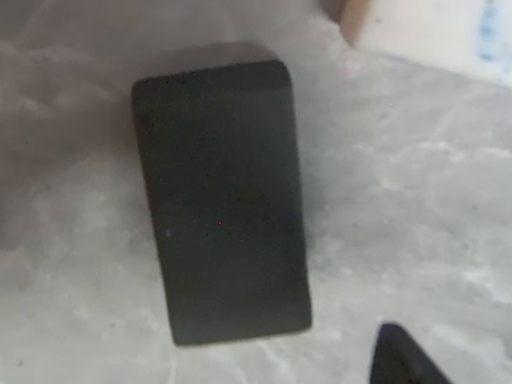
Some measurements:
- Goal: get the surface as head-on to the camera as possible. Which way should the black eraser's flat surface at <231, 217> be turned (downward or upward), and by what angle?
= turn it 37 deg upward
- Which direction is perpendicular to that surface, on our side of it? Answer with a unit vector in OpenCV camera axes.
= x=0.12, y=0.57, z=-0.81
